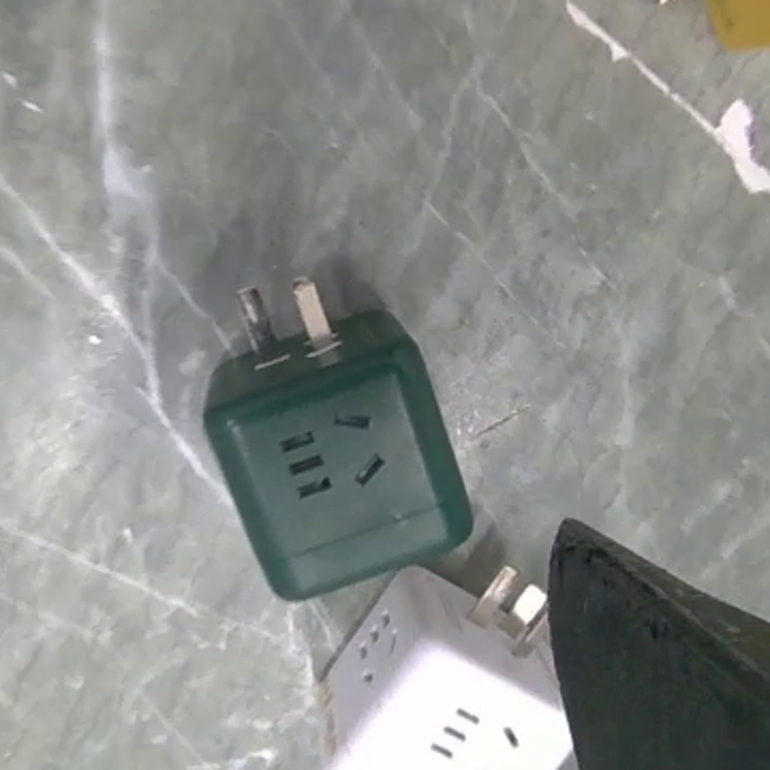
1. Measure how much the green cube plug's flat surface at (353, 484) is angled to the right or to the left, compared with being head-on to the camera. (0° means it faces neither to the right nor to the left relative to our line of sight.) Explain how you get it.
Normal (right, down, forward): (0.12, 0.22, -0.97)
Result: Right by 5°.
